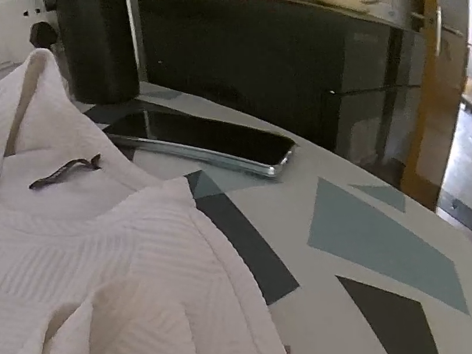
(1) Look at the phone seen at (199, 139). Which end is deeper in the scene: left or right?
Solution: the left end
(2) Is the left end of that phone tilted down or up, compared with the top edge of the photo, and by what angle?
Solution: 12 deg up
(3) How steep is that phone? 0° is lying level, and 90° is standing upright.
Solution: 0 deg
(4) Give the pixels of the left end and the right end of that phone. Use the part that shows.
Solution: (104, 124) and (292, 163)
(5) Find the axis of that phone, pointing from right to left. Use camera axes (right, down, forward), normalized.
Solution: x=-0.93, y=-0.23, z=0.29
